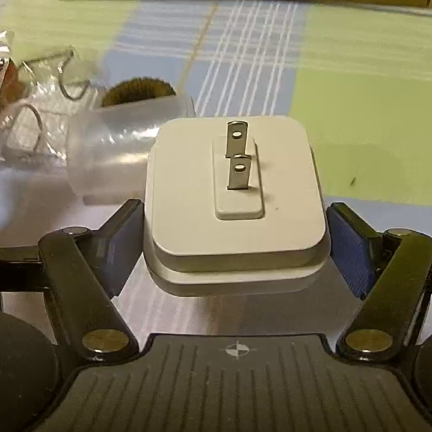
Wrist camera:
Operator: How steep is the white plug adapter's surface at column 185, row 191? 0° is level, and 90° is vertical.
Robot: 6°.
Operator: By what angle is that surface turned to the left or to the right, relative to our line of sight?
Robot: Left by 5°.
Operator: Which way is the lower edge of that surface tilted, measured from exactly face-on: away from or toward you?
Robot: Toward.
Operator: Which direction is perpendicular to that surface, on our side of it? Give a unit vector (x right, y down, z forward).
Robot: x=-0.02, y=-0.48, z=-0.88
